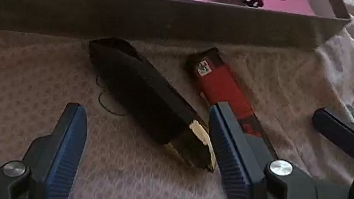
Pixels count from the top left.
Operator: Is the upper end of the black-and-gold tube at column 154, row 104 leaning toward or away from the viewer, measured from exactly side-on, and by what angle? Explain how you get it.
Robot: Ends: upper column 94, row 38; lower column 215, row 167
Axis, lower to upper (right, down, forward): x=-0.68, y=-0.72, z=-0.12
Result: toward the viewer by 5 deg
